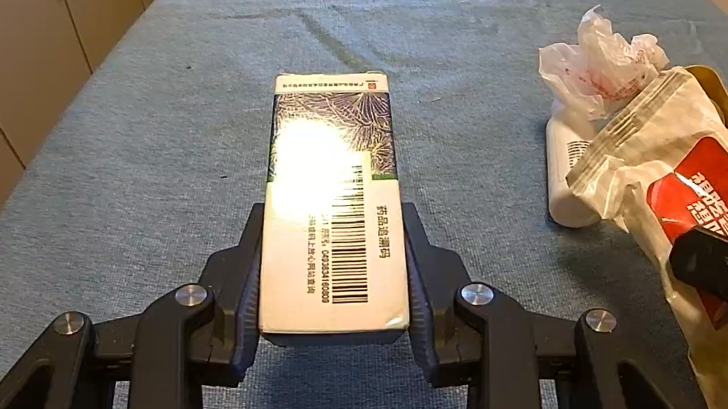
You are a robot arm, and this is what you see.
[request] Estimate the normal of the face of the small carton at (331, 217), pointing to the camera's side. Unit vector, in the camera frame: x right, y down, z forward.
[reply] x=0.04, y=-0.39, z=-0.92
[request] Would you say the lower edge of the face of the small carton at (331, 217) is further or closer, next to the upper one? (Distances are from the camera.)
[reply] Closer
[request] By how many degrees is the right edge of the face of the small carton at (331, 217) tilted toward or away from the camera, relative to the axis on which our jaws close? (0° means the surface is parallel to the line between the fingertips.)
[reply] 2 degrees toward the camera
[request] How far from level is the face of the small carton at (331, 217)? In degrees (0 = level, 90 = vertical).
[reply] 14 degrees
